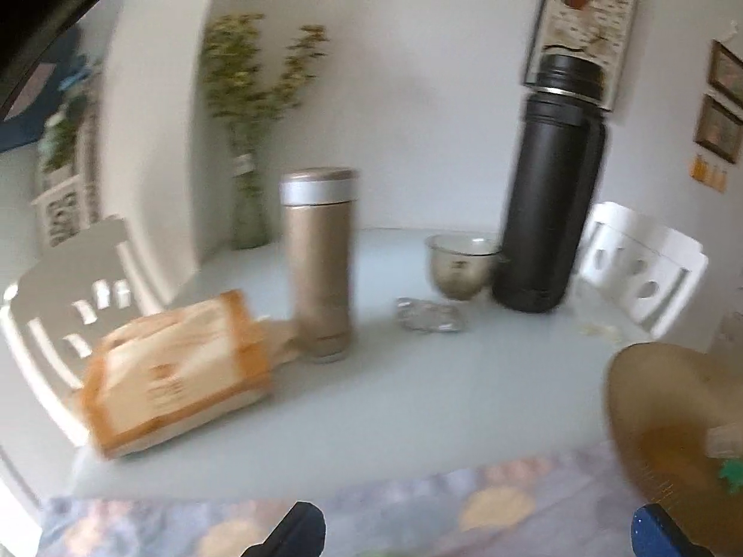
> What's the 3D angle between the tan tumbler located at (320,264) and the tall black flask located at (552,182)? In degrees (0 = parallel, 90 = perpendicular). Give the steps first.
Ends: lower (327,361); upper (321,167)
Axis, upper to lower (right, down, forward): (0.00, 0.94, 0.35)
Other ends: upper (575,56); lower (525,312)
Other axis, lower to upper: (-0.01, -0.94, -0.35)
Result: 0°
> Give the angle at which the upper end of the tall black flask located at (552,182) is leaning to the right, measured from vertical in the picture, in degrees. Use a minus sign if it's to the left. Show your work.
Ends: upper (575,56); lower (525,312)
Result: 11
